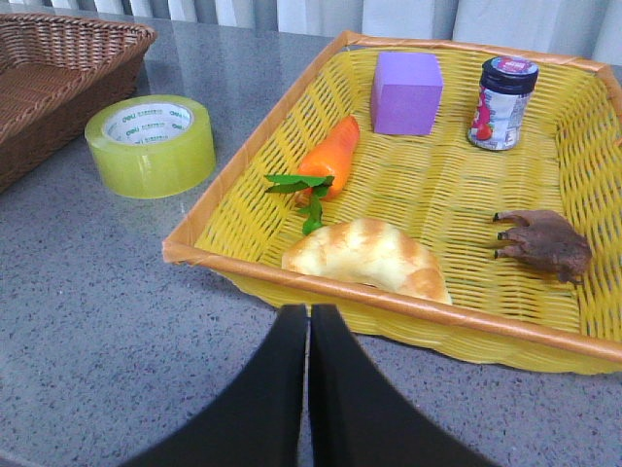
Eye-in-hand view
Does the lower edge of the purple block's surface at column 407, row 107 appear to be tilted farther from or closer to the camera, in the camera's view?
Farther
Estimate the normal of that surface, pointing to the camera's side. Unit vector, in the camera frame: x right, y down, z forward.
[-0.05, 0.77, -0.64]
